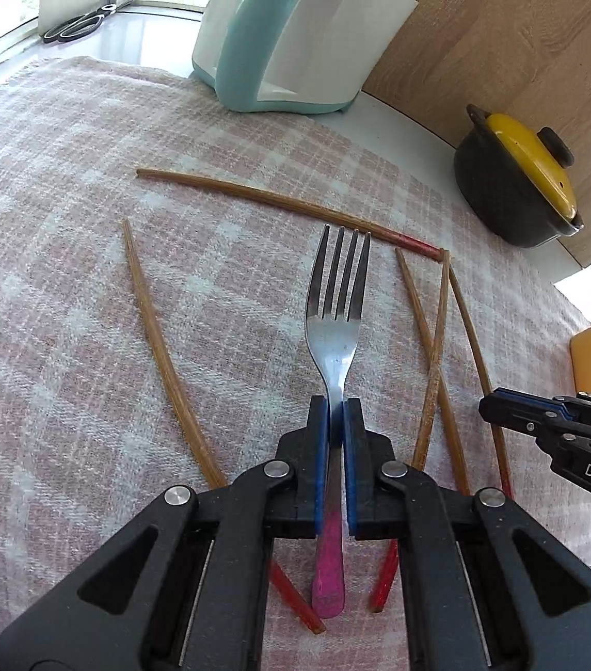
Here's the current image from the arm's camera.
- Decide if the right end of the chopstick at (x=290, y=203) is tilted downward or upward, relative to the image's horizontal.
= down
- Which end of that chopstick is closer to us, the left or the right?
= left
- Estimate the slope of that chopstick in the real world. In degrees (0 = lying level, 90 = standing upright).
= 1 degree
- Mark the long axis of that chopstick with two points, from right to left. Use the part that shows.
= (x=442, y=255) and (x=136, y=170)
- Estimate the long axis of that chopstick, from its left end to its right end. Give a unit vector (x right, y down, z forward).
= (0.95, 0.17, 0.27)
